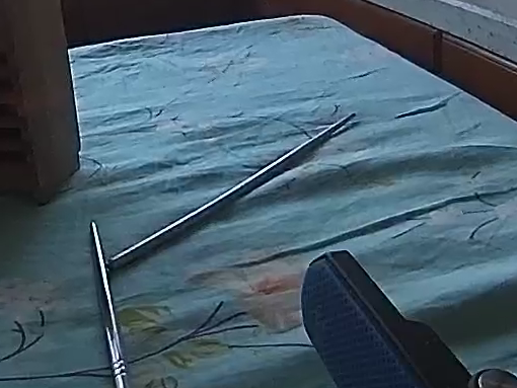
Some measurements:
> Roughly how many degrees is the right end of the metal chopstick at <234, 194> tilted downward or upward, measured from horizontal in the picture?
Up by 32°
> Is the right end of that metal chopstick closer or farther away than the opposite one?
Farther away
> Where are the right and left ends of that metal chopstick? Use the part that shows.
<354, 115> and <109, 267>
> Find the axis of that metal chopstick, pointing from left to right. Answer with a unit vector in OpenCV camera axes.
[0.64, -0.41, 0.65]
